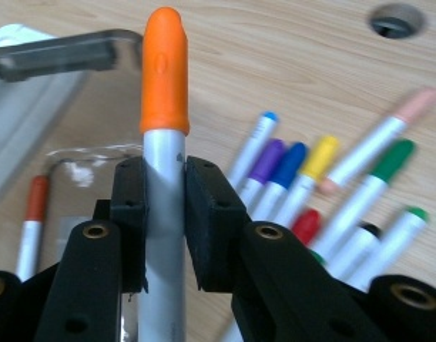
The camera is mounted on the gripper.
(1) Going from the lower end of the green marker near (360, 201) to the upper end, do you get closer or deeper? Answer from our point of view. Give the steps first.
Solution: Ends: upper (408, 140); lower (318, 256)
Axis, lower to upper (right, down, forward): [0.62, -0.72, 0.31]
Result: Deeper
